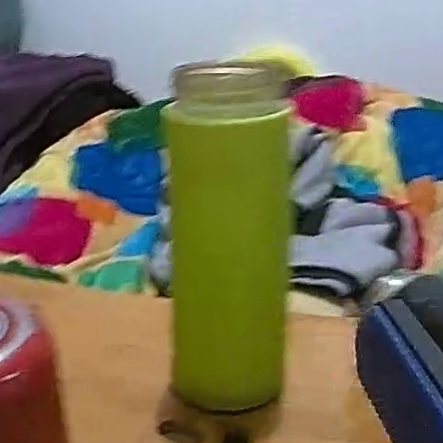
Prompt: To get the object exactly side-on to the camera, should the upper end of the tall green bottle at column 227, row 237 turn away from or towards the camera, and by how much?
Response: turn it away from the camera by 25°

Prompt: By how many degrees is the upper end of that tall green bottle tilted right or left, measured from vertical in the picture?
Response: 0°

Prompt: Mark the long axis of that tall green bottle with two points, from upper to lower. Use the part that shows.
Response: column 223, row 62 and column 224, row 411

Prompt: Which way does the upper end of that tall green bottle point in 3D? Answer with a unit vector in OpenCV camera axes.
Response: (-0.01, -0.93, -0.37)

